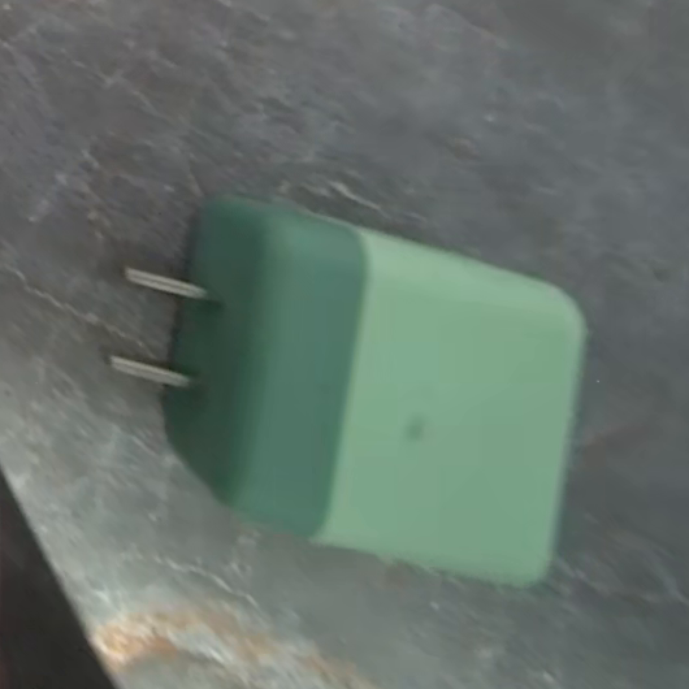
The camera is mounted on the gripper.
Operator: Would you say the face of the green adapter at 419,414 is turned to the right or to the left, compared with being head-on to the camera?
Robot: Right
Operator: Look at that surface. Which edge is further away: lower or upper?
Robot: Lower
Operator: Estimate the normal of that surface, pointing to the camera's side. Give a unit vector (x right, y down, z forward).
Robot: (0.49, 0.24, -0.84)
